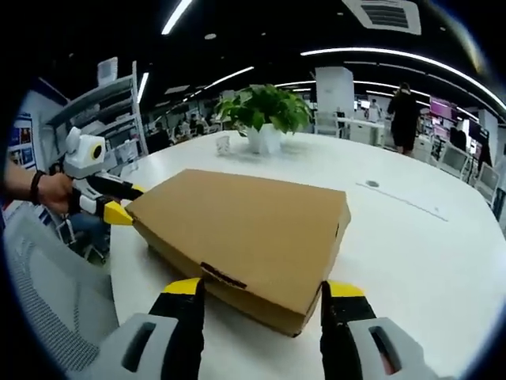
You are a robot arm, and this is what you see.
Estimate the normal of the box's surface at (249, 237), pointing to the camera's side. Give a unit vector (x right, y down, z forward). [-0.15, -0.87, -0.47]
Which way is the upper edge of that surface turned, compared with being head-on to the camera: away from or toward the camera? Away from the camera
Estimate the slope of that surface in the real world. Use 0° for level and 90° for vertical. 3 degrees
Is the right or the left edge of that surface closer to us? The right edge
